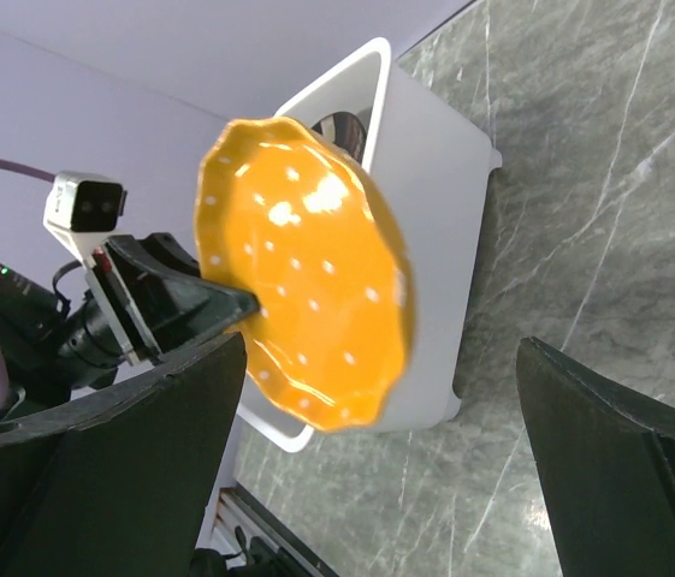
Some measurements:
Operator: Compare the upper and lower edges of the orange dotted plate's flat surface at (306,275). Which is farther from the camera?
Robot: the lower edge
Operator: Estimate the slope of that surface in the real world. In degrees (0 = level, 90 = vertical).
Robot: 31°
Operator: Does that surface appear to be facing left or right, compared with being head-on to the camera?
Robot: left
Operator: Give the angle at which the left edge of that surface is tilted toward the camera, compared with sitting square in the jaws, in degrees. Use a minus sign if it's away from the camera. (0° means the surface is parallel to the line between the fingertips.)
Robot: -38
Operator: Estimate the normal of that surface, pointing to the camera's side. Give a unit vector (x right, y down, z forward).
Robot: [-0.70, 0.28, -0.65]
